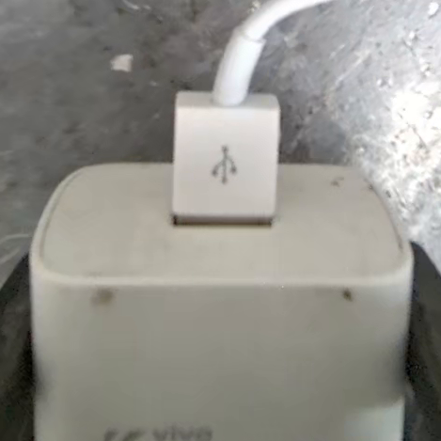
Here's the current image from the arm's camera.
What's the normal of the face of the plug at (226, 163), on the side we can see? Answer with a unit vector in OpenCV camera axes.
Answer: [0.04, 0.47, -0.88]
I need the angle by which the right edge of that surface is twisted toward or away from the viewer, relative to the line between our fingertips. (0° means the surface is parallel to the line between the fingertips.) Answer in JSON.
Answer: {"direction": "away", "degrees": 2}
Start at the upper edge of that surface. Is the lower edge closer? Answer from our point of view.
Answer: No
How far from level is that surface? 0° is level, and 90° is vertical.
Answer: 3°
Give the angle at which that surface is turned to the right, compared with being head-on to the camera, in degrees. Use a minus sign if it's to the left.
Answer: 3
